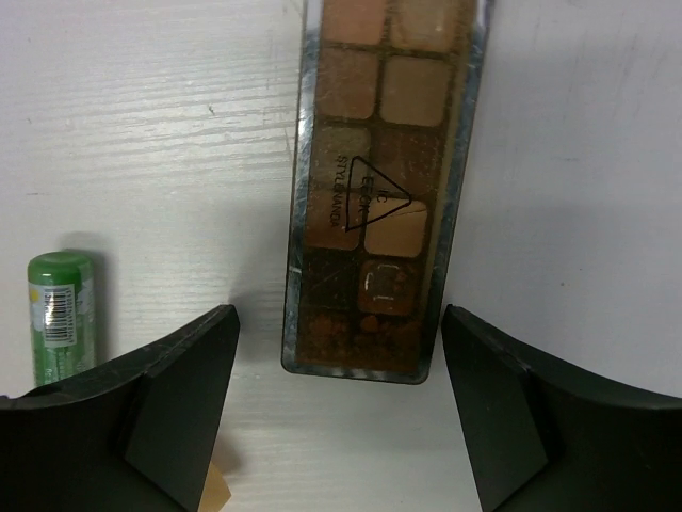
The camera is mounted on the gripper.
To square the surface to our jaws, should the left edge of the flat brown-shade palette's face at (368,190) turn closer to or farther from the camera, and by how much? Turn it farther from the camera by 1°.
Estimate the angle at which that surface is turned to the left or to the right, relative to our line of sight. Right by 4°.
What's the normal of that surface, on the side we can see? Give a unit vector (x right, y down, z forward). (0.01, 0.28, -0.96)
